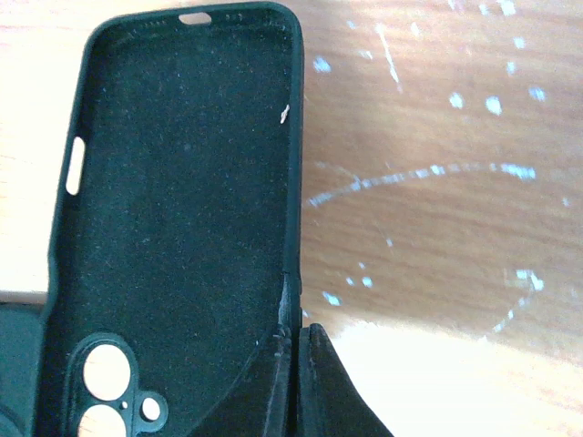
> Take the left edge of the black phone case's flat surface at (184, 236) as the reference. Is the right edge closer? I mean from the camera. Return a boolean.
true
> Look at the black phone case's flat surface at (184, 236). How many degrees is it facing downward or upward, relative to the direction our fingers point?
38° upward
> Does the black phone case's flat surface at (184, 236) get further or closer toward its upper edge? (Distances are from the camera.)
further
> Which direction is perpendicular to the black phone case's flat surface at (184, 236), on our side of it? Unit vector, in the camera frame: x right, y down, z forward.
(-0.14, -0.17, -0.97)
